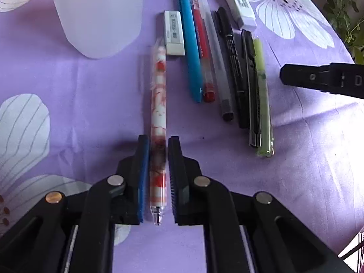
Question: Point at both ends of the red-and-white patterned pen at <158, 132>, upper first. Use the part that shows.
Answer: <159, 38> and <157, 224>

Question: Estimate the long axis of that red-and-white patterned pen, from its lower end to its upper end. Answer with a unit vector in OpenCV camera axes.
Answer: [-0.04, -0.94, 0.34]

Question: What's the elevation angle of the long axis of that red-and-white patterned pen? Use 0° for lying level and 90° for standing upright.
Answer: 4 degrees.

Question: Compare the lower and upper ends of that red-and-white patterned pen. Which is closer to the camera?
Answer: The lower end.

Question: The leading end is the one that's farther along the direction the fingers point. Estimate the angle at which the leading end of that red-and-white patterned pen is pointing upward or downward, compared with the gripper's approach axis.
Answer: Upward by 42 degrees.

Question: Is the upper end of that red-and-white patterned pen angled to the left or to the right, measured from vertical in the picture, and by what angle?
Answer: To the right by 1 degree.

